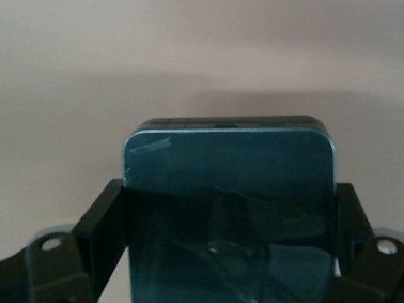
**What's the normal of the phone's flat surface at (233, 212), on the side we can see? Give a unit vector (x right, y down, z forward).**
(-0.17, 0.30, -0.94)

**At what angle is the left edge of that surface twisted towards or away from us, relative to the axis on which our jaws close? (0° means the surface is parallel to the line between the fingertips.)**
Away by 2 deg

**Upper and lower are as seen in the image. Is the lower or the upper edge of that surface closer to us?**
Upper

